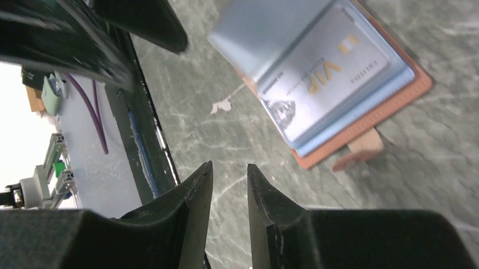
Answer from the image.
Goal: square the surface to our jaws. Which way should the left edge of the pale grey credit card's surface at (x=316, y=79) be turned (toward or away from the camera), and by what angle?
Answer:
Turn it toward the camera by 43°
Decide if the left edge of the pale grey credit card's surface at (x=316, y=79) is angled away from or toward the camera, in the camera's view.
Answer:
Away
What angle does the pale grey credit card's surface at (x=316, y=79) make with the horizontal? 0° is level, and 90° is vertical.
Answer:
2°
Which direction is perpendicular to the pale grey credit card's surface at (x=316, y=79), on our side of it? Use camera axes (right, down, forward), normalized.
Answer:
[-0.69, 0.07, -0.72]
